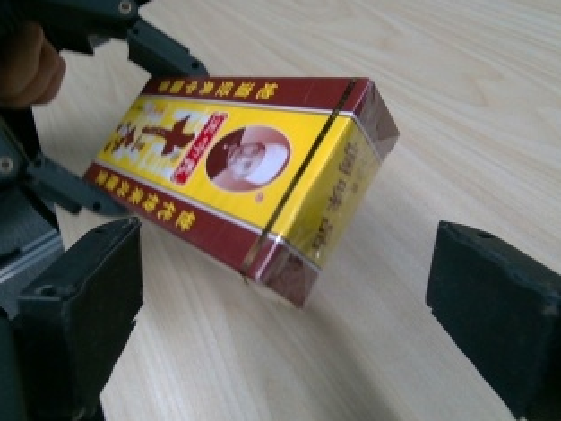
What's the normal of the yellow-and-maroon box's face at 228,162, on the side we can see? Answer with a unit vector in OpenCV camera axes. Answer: x=-0.49, y=-0.45, z=-0.74
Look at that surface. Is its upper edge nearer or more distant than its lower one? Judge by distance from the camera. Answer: more distant
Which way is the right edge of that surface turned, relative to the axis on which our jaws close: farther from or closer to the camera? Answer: closer to the camera
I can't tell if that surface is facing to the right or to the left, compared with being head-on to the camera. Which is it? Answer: to the left
